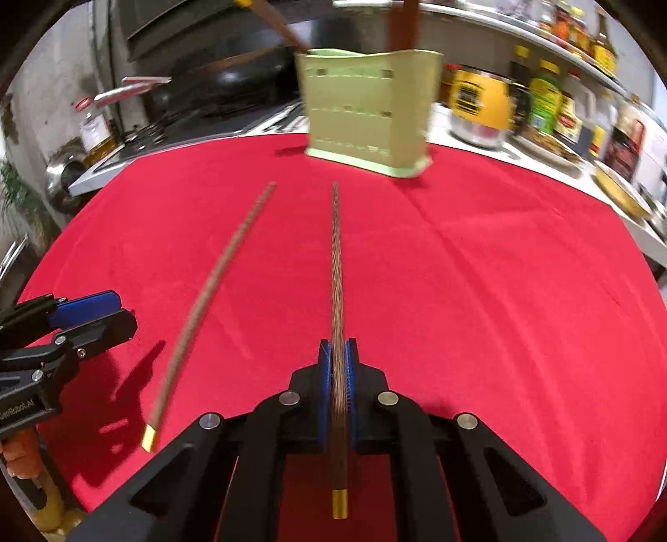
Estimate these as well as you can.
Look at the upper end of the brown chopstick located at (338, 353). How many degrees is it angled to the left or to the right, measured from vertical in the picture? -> 1° left
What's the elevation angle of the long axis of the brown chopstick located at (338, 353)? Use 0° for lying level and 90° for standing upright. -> 3°
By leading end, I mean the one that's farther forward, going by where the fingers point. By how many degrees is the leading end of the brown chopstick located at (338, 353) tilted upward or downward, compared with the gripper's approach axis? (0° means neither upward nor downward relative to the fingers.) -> 35° up
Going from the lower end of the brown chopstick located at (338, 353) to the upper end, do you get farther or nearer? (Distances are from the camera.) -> farther
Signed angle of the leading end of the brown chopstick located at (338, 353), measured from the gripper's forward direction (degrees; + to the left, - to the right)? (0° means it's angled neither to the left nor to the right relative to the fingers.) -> 1
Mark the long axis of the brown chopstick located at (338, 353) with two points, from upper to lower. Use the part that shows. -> (335, 182) and (341, 519)
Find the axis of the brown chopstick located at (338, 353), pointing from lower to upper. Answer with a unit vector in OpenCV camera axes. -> (0.00, -0.73, 0.68)
